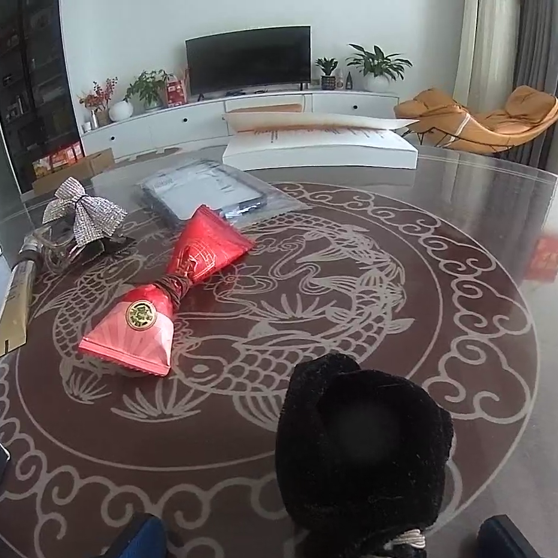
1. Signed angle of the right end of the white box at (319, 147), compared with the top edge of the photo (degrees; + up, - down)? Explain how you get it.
Ends: right (417, 149); left (222, 156)
Result: 2
